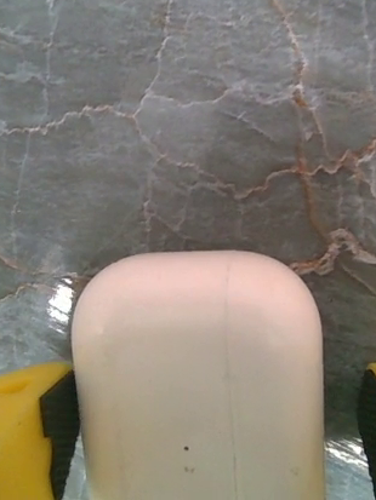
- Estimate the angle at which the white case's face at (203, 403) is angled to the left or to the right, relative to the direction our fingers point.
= 4° to the left.
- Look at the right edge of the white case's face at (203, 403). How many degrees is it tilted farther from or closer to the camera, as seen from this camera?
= 6° closer to the camera.
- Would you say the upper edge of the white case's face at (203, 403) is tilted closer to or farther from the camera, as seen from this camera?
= Closer to the camera.
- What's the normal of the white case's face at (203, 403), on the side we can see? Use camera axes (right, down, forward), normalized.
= x=-0.13, y=0.20, z=-0.97
